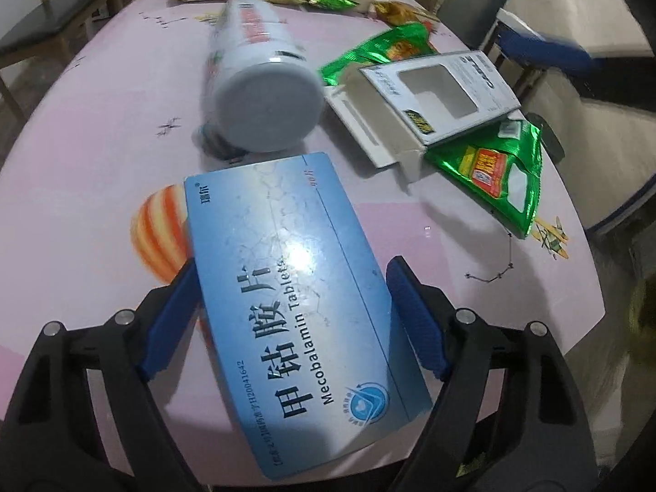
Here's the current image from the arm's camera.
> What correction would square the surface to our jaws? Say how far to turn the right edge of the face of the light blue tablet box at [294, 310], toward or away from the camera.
Turn it 5° toward the camera.
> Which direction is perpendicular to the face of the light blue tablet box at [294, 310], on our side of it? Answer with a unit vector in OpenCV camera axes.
x=0.20, y=-0.36, z=-0.91
